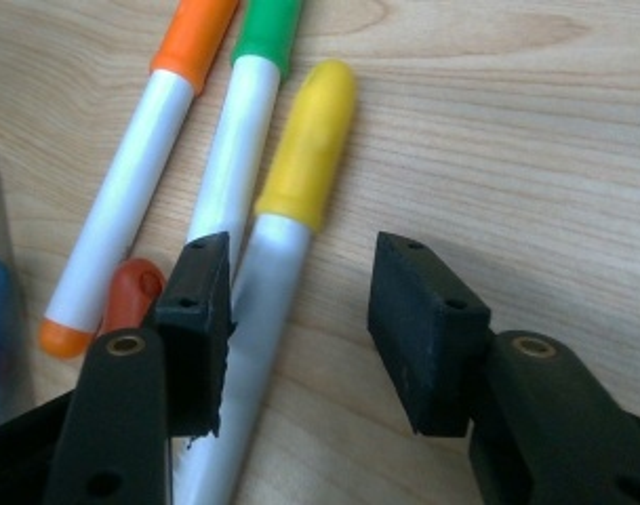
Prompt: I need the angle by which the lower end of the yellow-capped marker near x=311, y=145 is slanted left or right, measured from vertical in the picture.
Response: Left by 18°

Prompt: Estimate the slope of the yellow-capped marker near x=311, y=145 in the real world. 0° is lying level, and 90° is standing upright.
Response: 0°

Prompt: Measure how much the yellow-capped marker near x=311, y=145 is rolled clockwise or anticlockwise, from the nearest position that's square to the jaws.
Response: Clockwise by 20°

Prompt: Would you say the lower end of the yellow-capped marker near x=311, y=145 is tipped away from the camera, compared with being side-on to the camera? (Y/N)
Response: N

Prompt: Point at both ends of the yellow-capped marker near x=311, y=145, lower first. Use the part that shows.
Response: x=286, y=223 and x=339, y=61

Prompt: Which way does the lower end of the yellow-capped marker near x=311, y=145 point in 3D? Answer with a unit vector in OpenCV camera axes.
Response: [-0.29, 0.94, -0.20]

